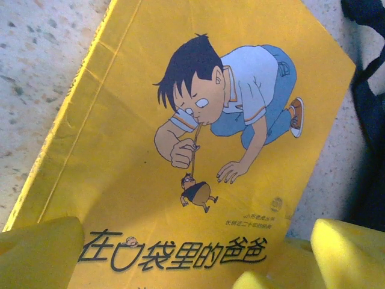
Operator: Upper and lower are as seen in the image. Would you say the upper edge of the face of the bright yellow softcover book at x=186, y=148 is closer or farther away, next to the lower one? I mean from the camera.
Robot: Closer.
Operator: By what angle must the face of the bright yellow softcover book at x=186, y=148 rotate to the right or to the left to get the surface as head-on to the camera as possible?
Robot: Turn it left by 27 degrees.
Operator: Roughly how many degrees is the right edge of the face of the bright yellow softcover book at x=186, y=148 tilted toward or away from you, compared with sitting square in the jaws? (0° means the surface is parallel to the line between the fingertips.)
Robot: Away by 29 degrees.
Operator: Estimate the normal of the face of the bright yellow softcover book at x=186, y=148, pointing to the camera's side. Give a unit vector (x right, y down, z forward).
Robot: x=0.47, y=0.17, z=-0.87
